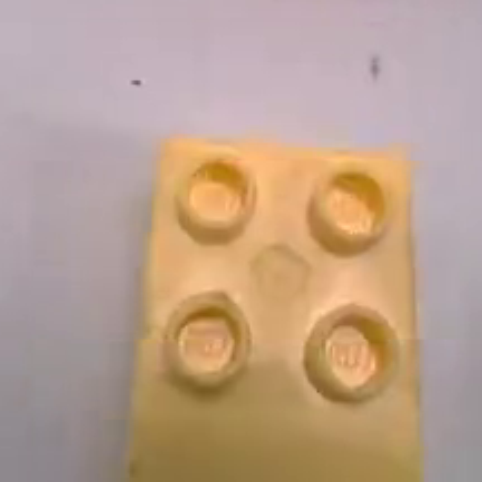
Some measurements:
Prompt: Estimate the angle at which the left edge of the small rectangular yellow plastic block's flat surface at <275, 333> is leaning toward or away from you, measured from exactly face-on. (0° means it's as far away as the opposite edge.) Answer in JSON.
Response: {"direction": "toward", "degrees": 5}

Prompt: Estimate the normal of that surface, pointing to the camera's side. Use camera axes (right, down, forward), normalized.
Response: [0.04, -0.13, -0.99]

